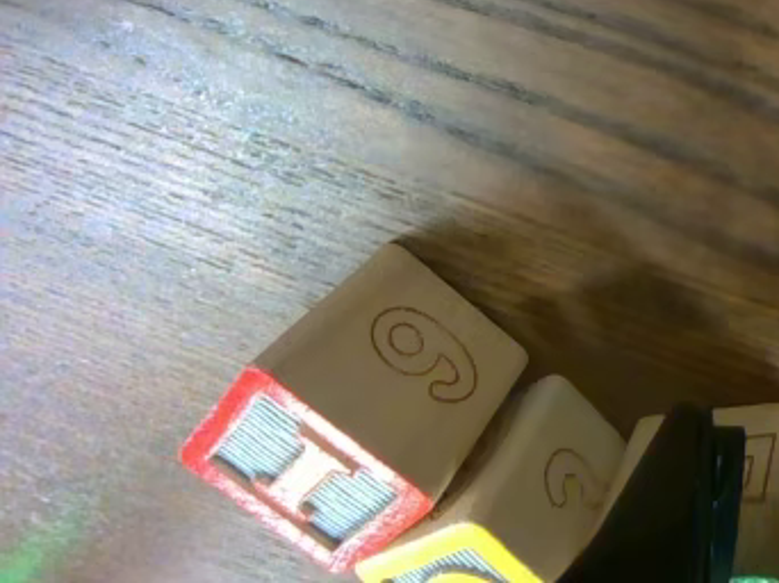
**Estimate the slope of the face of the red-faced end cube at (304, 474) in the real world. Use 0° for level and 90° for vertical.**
5°

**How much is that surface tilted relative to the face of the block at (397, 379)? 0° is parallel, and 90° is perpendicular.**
77°

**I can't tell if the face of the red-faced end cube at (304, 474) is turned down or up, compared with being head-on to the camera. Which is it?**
Down

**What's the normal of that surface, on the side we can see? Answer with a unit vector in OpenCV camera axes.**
(-0.51, 0.50, -0.70)

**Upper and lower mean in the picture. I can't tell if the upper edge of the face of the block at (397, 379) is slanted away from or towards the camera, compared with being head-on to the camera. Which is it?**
Away from the camera

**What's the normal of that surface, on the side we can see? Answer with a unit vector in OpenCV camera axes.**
(0.31, -0.43, -0.85)

